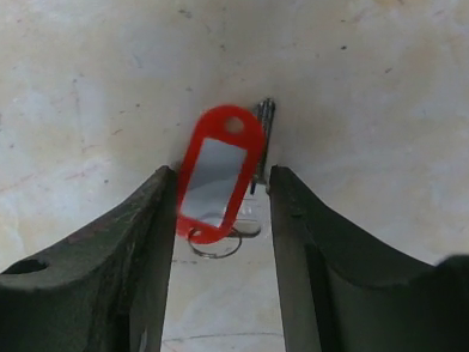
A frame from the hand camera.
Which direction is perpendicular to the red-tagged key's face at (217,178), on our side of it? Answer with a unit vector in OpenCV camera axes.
x=0.08, y=0.43, z=-0.90
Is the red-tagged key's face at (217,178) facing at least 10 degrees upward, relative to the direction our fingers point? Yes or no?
yes
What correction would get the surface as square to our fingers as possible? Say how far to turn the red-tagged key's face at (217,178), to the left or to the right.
turn it left by 5 degrees
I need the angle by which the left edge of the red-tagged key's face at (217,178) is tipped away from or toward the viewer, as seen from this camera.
toward by 3 degrees
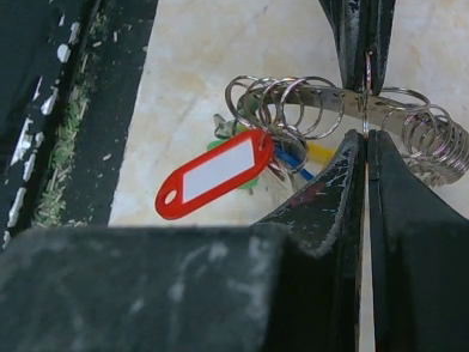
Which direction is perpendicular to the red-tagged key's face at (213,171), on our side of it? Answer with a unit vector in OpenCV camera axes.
x=-0.53, y=-0.43, z=-0.73
